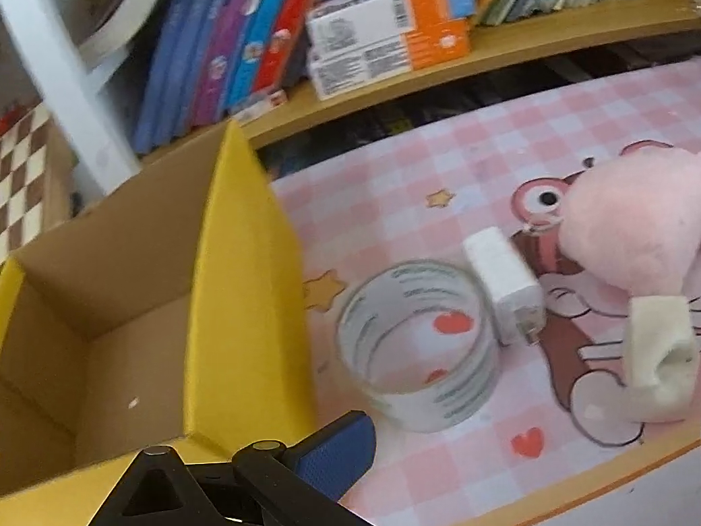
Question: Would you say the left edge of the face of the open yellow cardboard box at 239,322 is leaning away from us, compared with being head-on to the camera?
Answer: Nope.

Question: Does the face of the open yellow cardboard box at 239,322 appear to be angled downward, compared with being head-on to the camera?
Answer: Nope.

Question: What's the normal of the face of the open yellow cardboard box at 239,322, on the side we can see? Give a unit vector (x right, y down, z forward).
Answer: x=0.93, y=-0.33, z=-0.17

